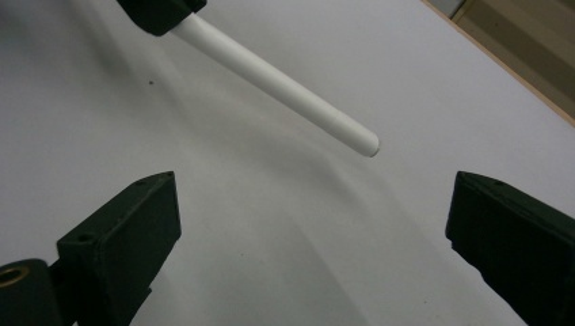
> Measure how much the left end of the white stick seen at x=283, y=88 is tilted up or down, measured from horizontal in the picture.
Up by 33 degrees
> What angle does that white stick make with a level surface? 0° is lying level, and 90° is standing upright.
8 degrees
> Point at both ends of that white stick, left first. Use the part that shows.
x=177, y=19 and x=378, y=150
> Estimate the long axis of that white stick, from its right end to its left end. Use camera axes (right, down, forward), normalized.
(-0.84, -0.52, -0.14)
